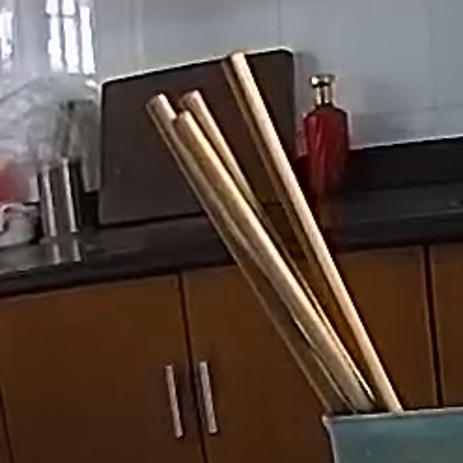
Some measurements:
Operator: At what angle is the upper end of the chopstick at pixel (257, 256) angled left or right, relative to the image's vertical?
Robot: 32 degrees left
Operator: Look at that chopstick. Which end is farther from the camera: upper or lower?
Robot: lower
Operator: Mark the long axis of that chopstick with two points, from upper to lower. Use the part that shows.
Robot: (159, 93) and (361, 418)
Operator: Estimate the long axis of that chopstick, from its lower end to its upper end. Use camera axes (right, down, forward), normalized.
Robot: (-0.52, -0.80, -0.31)
